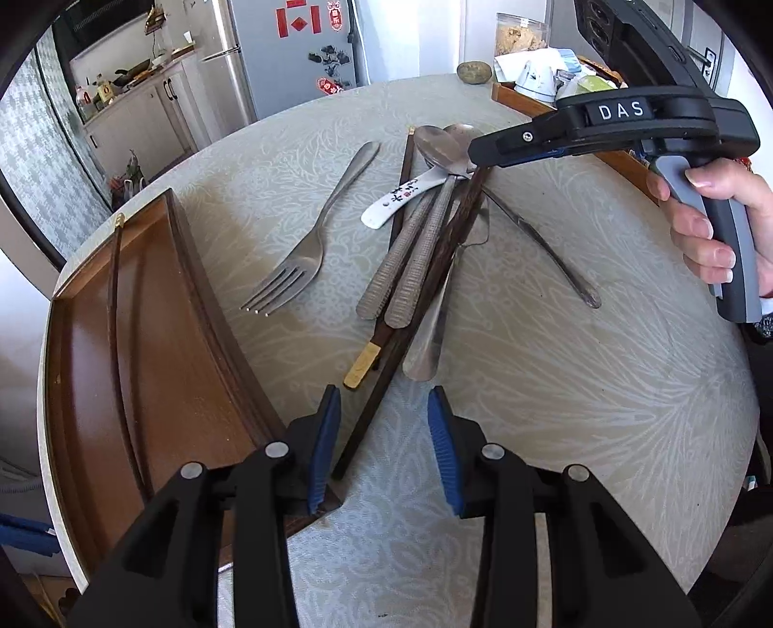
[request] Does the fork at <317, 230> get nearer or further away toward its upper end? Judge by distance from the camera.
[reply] Further away
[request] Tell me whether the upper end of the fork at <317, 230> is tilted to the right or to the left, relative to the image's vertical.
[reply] Right
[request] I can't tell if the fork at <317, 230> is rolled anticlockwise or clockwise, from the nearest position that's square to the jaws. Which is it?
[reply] Clockwise
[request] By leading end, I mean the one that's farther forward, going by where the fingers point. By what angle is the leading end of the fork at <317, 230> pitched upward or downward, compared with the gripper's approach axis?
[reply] 47 degrees up
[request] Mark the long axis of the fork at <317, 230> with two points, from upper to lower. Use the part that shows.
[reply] <376, 140> and <266, 324>
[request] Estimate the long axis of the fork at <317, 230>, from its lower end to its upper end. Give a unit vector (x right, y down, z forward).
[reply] x=0.27, y=-0.84, z=0.47
